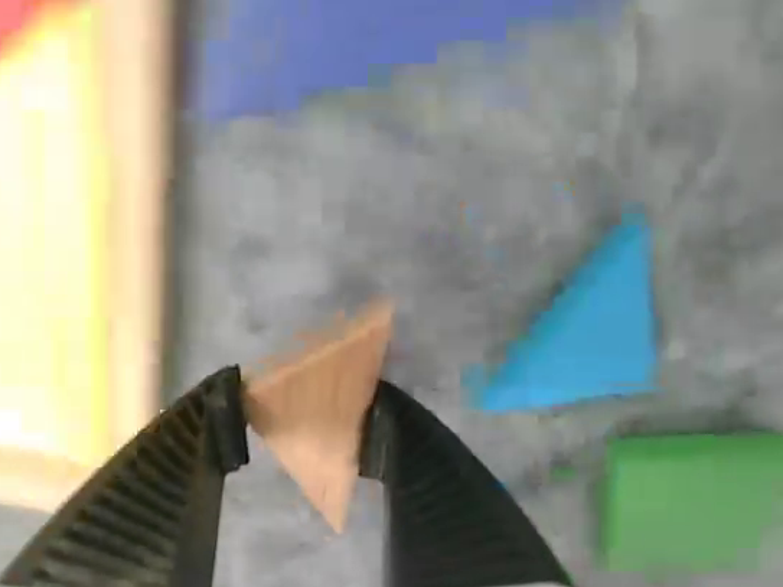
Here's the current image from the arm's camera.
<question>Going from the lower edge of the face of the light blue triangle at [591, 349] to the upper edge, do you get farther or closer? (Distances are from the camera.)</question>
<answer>Closer</answer>
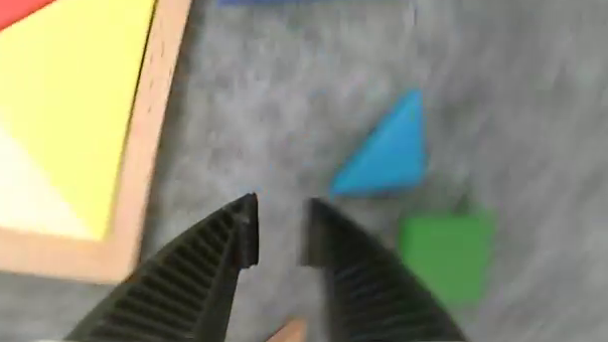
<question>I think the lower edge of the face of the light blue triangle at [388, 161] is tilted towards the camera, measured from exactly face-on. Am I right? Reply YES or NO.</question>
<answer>NO</answer>
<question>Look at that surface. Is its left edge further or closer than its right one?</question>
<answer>Closer</answer>
